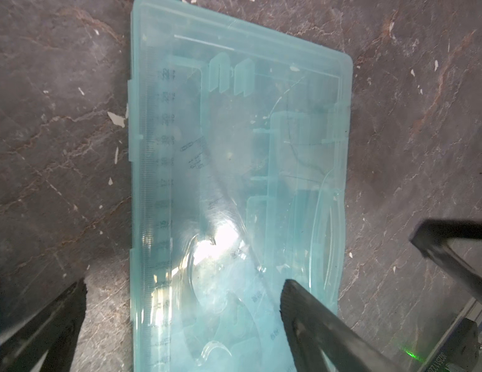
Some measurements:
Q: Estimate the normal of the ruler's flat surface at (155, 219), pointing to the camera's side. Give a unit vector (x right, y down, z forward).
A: x=0.60, y=0.11, z=-0.79
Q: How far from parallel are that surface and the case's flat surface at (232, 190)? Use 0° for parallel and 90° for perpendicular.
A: 0°.
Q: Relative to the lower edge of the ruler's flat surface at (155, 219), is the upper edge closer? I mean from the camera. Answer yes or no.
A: Yes.
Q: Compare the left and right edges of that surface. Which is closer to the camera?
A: The left edge.
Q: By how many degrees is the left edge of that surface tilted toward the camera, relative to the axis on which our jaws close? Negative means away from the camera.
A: 21
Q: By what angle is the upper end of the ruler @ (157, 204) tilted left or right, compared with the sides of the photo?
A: 1° right.
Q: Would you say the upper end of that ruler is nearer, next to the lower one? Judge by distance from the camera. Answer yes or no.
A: Yes.
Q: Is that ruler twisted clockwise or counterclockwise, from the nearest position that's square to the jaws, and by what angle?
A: 2° clockwise.
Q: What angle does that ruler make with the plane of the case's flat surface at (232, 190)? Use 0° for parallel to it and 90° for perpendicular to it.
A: 0°.
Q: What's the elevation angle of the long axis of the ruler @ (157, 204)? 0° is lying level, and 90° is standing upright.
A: 0°.
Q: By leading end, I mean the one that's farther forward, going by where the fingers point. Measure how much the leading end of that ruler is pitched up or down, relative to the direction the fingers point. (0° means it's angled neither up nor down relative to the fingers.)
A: 68° up.
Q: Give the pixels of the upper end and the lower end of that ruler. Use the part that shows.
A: (160, 62) and (154, 371)
